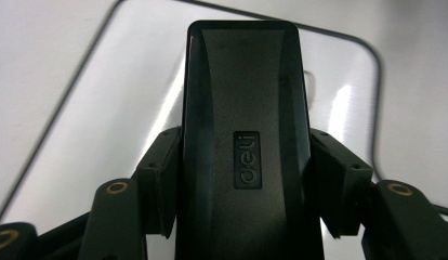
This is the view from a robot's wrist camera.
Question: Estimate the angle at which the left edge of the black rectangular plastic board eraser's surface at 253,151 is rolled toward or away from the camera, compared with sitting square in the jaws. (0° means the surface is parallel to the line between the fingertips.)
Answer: toward by 1 deg

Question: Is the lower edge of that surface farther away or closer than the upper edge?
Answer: closer

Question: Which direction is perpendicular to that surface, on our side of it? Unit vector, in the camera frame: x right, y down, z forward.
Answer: (0.02, -0.29, -0.96)

